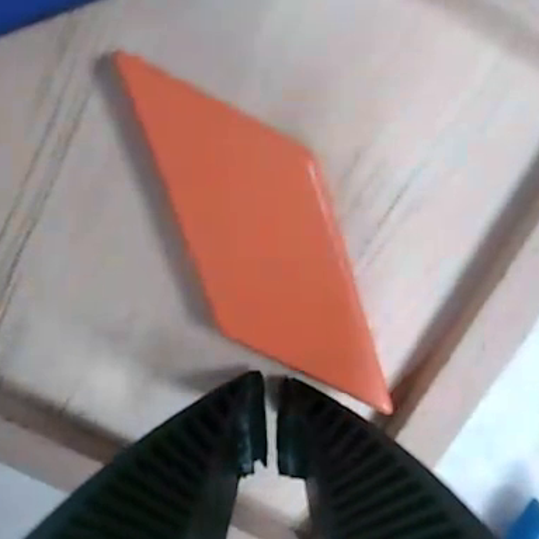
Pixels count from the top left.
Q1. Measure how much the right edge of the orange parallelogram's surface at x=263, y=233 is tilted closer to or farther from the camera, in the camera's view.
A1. Closer to the camera by 3°

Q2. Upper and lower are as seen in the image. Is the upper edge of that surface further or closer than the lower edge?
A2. Closer

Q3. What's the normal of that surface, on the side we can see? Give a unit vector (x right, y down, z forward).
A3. (-0.04, 0.28, -0.96)

